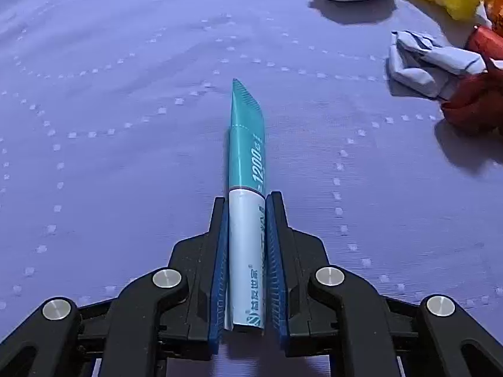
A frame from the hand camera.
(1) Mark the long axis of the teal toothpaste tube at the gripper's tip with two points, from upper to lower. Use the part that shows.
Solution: <247, 80> and <245, 330>
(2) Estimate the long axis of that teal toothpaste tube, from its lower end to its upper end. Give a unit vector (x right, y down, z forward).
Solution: [0.00, -0.84, 0.55]
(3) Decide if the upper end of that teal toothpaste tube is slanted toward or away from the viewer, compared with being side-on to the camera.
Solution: away from the viewer
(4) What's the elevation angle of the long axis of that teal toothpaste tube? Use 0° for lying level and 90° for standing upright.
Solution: 5 degrees
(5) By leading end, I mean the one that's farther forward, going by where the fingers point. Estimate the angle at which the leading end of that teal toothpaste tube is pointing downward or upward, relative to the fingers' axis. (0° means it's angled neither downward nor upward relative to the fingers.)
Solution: 30 degrees upward
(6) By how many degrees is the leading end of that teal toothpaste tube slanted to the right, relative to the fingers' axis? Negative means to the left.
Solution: 1
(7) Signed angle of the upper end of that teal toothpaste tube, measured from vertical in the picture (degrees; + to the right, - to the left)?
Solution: 0
